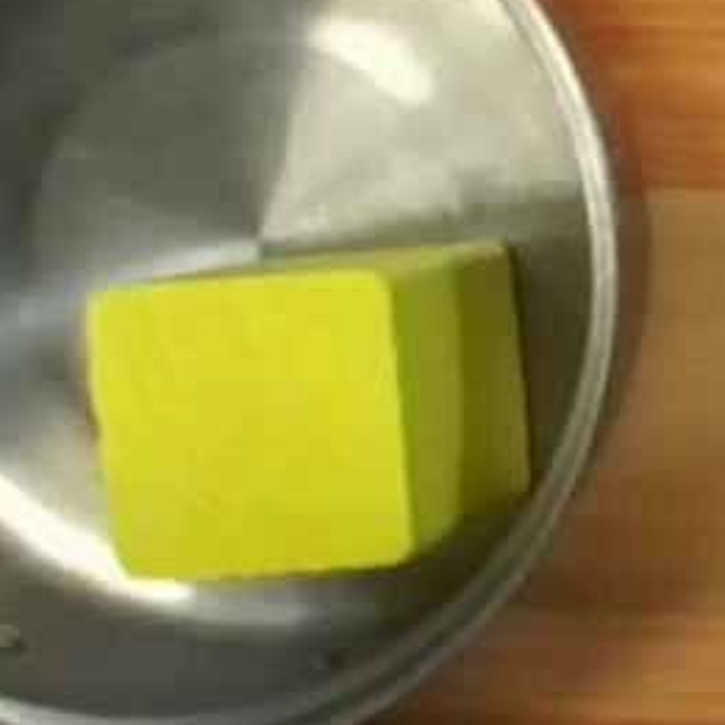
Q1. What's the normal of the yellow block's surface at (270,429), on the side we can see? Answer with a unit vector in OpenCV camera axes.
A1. [-0.38, 0.14, -0.91]

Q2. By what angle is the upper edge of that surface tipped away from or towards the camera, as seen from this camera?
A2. 10° towards the camera

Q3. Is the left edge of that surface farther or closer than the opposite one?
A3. farther

